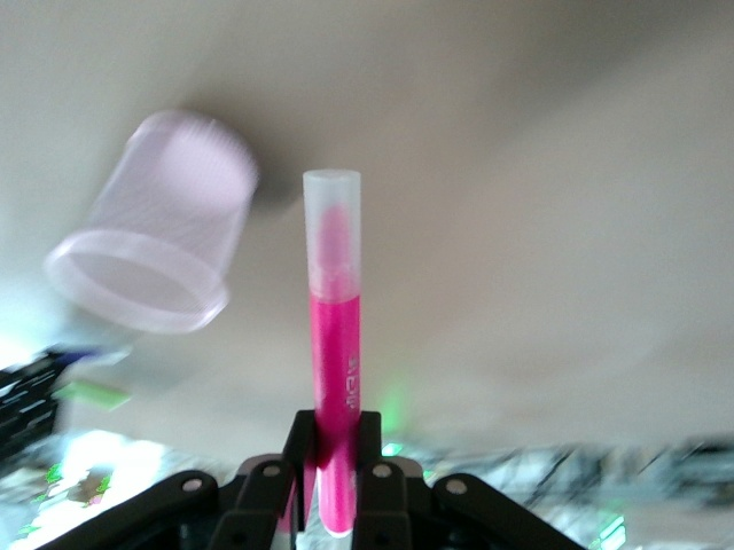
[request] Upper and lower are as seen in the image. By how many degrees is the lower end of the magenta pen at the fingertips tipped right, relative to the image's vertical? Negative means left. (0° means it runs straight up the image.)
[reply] 1
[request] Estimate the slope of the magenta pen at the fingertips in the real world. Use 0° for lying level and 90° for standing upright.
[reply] 36°
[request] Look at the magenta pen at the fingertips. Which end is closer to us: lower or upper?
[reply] upper
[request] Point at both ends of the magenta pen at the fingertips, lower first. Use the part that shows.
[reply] 338,536 and 331,170
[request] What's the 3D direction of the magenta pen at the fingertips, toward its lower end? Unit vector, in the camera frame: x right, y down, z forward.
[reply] x=-0.01, y=0.94, z=0.34
